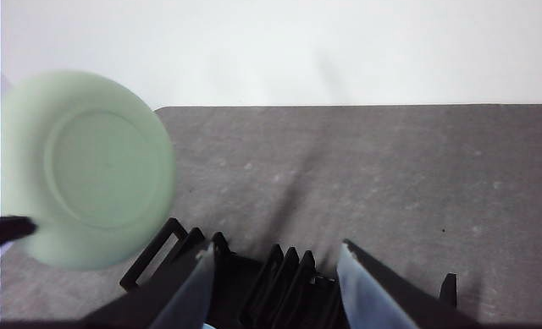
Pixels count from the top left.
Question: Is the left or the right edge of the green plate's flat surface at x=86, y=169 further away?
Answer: right

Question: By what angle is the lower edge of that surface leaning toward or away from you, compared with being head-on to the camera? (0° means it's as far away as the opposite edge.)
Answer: toward by 8°

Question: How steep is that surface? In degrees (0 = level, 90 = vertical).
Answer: 78°

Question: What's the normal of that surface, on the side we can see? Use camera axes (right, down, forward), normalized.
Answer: [0.80, -0.12, -0.59]

